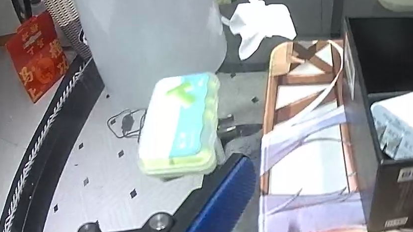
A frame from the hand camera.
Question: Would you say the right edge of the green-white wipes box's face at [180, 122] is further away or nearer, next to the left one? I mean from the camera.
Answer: nearer

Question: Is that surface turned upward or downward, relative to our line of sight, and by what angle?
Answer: upward by 44 degrees

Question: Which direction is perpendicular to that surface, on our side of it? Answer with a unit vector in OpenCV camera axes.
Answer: x=-0.28, y=-0.67, z=-0.69

